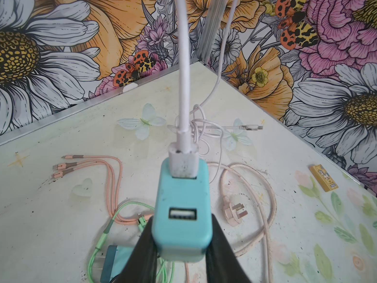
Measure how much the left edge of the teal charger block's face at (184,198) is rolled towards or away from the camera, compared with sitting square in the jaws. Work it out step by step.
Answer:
Normal (right, down, forward): [0.04, -0.59, -0.80]
Line between the fingertips: [1.00, -0.01, 0.05]
Result: 0 degrees
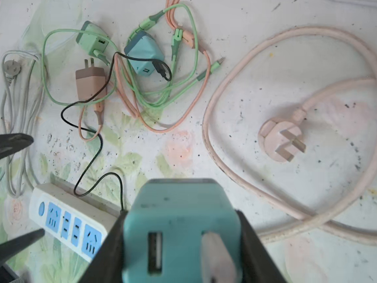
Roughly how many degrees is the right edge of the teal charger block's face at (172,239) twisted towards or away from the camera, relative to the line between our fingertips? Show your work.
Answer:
Normal (right, down, forward): [0.00, 0.08, -1.00]
Line between the fingertips: [1.00, -0.01, 0.04]
Result: towards the camera by 2 degrees
